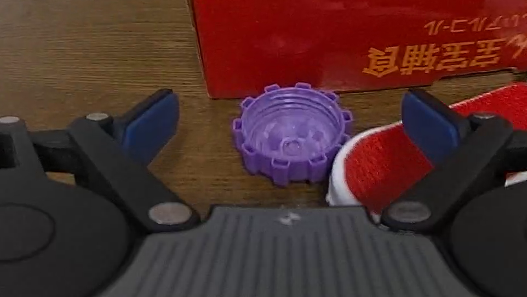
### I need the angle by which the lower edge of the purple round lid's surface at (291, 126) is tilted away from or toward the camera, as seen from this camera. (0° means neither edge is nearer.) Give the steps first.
Normal (right, down, forward): [-0.08, -0.56, -0.83]
Result: toward by 37 deg

